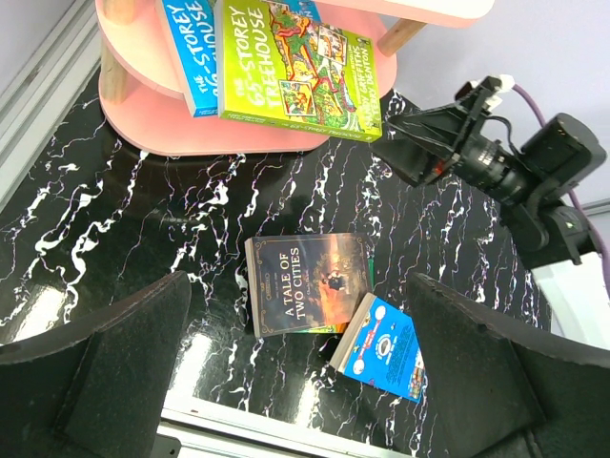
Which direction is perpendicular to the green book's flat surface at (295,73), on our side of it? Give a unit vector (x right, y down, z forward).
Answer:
[0.47, -0.17, -0.86]
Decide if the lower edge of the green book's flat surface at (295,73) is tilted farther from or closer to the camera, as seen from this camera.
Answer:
closer
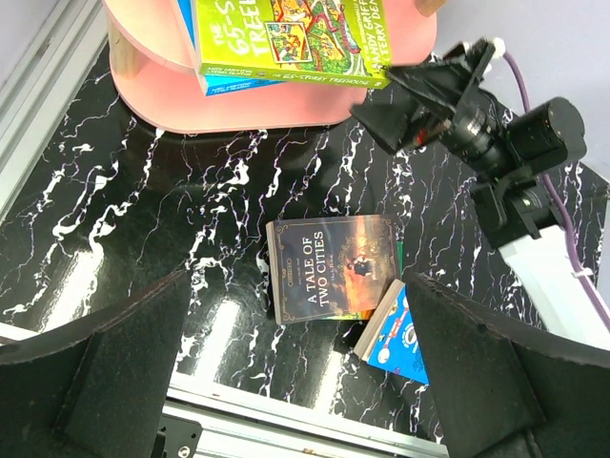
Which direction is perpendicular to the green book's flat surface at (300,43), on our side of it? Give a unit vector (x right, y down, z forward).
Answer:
[0.40, -0.09, -0.91]
